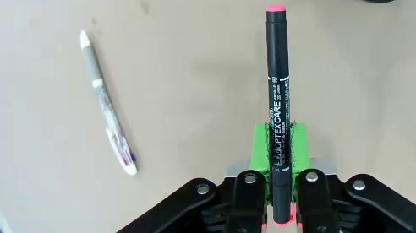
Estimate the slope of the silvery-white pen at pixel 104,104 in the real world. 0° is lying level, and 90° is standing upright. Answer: 1 degree
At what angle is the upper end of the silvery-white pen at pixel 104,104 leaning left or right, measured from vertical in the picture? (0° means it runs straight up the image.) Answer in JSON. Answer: {"direction": "left", "degrees": 19}
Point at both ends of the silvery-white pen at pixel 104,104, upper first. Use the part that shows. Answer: 83,30 and 132,175
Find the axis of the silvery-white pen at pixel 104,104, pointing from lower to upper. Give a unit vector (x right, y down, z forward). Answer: x=-0.35, y=-0.93, z=-0.10
